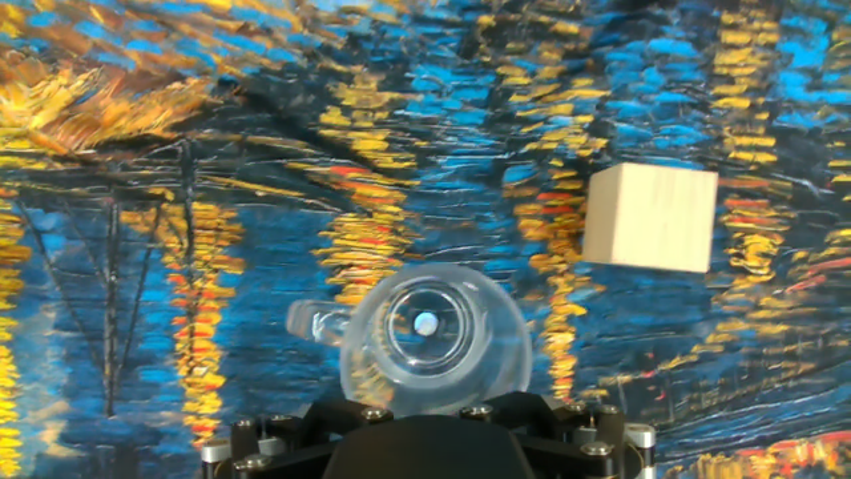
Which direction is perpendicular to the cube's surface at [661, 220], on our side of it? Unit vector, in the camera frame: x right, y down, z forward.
(0.02, -0.02, -1.00)
